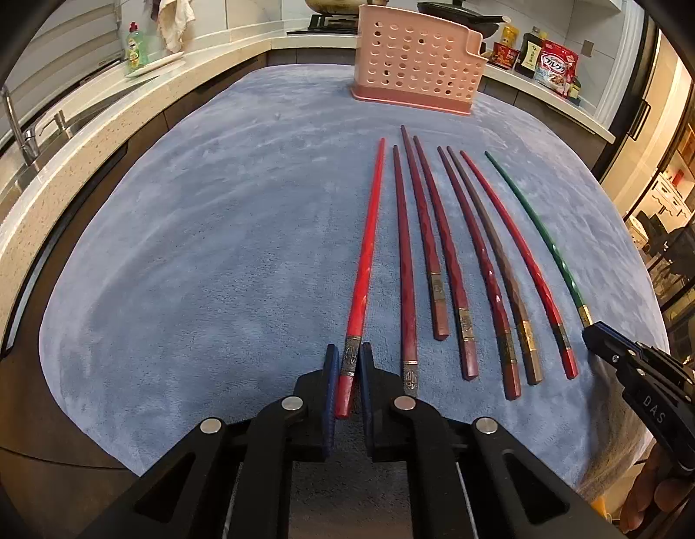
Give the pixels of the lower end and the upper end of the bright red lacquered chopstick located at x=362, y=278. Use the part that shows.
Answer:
x=340, y=418 and x=382, y=137
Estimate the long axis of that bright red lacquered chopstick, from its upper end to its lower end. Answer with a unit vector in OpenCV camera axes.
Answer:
(-0.16, 0.81, -0.56)
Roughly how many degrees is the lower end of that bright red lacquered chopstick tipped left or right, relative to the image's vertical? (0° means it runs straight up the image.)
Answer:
9° left
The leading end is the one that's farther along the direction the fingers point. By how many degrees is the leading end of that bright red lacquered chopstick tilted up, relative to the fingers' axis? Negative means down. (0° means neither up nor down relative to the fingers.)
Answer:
43
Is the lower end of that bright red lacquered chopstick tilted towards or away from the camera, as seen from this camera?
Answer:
towards
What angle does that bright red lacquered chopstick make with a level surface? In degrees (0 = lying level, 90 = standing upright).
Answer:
0°
